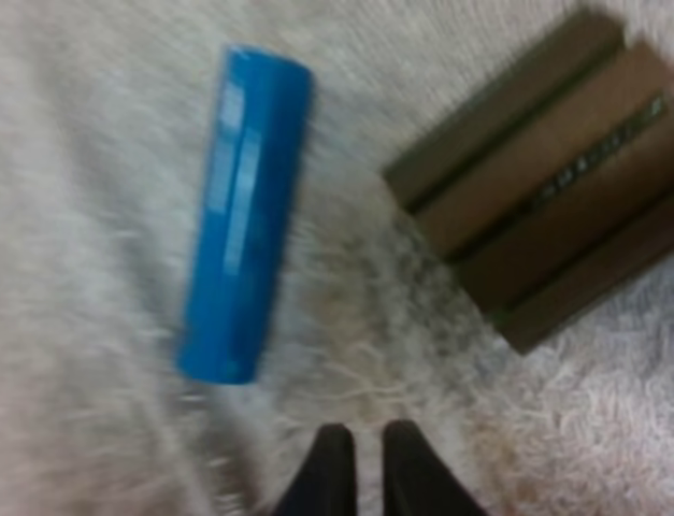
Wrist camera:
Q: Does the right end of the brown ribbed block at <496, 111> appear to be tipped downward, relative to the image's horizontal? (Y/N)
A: N
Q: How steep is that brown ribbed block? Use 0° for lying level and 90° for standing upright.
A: 2°
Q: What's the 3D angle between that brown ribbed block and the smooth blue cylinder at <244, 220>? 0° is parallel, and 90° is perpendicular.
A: 41°
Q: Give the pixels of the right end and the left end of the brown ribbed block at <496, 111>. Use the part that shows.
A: <614, 15> and <393, 196>
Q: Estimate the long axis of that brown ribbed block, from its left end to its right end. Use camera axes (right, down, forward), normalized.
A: x=0.75, y=-0.61, z=-0.27
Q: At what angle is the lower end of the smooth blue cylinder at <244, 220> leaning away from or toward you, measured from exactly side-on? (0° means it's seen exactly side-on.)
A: 4° away
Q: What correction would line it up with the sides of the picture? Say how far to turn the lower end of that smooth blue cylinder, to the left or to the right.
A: turn it 10° right
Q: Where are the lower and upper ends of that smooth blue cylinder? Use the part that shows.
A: <216, 382> and <272, 52>
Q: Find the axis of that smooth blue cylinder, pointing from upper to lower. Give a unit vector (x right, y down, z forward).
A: x=-0.18, y=0.98, z=0.10
